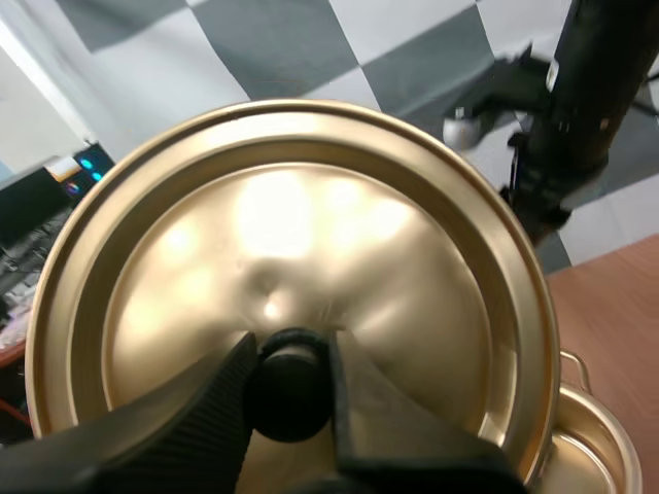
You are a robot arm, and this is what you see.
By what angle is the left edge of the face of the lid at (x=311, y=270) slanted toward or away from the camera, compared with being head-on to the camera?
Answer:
Away by 5 degrees.
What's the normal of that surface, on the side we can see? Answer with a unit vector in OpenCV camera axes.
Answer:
[-0.03, -0.04, -1.00]
